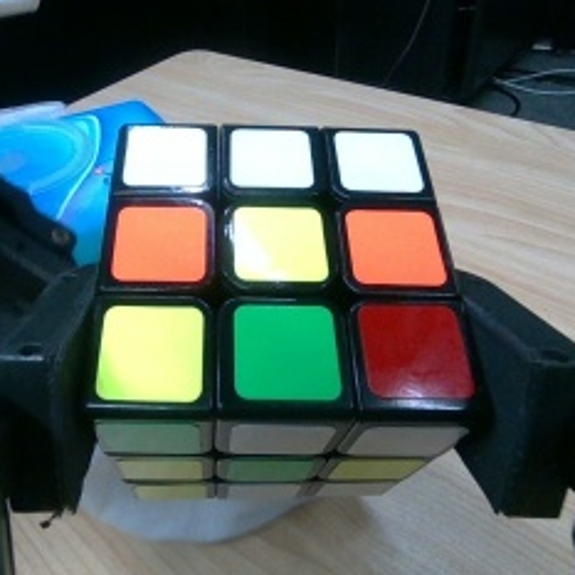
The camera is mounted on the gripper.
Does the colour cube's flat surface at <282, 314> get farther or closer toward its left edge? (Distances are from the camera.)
closer
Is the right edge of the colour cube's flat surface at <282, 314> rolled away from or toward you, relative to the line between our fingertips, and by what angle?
away by 1°
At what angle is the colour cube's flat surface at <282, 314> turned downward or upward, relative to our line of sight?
up by 19°
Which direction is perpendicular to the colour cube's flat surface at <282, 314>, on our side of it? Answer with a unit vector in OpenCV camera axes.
[0.16, -0.37, -0.92]
